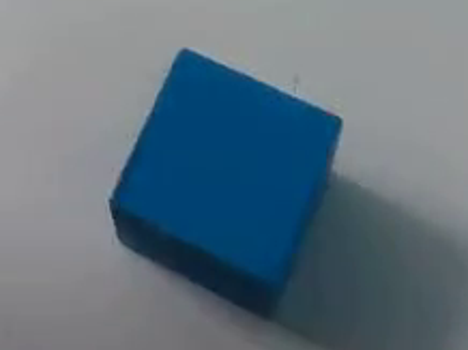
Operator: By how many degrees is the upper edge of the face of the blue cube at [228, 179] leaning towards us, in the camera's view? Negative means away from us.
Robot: -17
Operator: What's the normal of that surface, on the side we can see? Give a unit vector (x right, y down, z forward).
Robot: x=0.03, y=-0.30, z=-0.95
